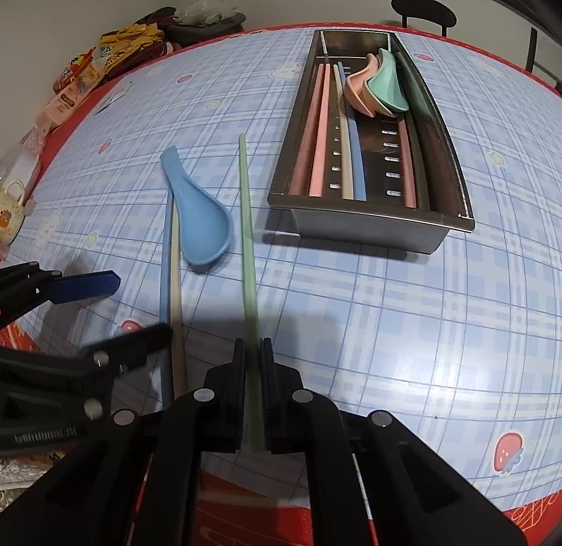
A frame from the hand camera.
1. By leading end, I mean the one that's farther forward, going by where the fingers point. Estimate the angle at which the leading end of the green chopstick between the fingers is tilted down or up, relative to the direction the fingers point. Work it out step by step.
Ends: upper (243, 134); lower (256, 451)
Axis, lower to upper (right, down, forward): [-0.09, -0.92, 0.39]
Fingers: [-0.11, -0.23, 0.97]
Result: 53° up.
